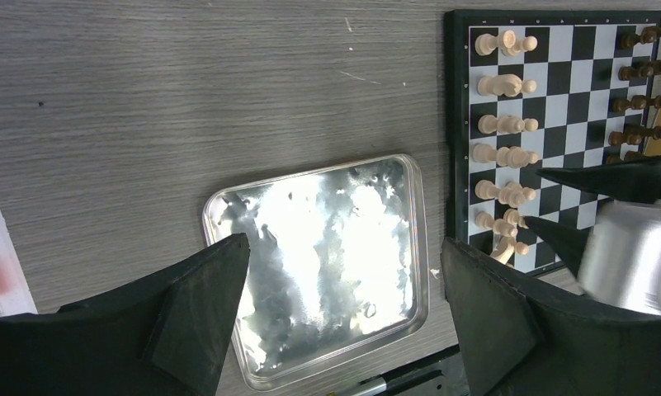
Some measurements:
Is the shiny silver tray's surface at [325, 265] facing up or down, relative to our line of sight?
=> Down
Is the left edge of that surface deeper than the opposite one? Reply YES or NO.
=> NO
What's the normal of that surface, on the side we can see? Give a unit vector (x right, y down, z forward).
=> (0.34, 0.22, -0.91)
